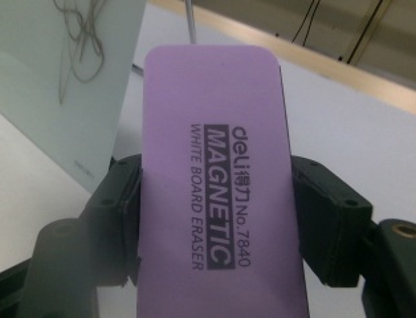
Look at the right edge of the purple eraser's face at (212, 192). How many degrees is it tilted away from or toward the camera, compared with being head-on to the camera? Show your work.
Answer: Normal (right, down, forward): [0.04, -0.22, -0.97]
Result: 3° away
